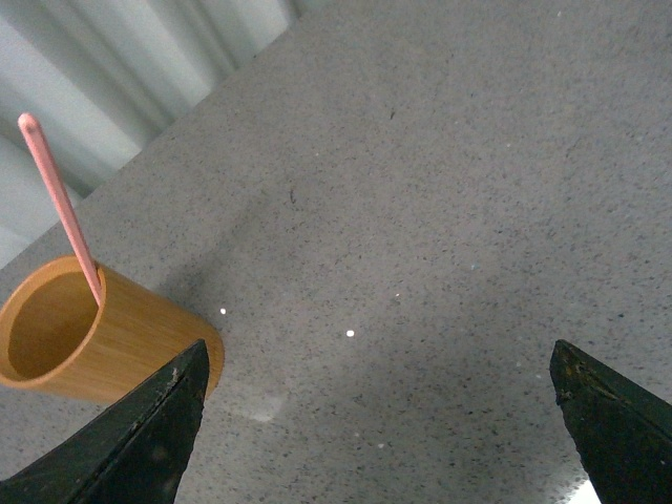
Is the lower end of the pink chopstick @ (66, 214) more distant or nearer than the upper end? more distant
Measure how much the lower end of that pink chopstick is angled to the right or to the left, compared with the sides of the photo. 22 deg right
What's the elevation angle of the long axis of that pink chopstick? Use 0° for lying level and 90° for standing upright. 60 deg
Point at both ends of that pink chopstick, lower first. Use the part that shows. (103, 303) and (25, 113)
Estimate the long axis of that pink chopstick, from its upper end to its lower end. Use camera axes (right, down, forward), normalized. [-0.07, 0.78, 0.63]
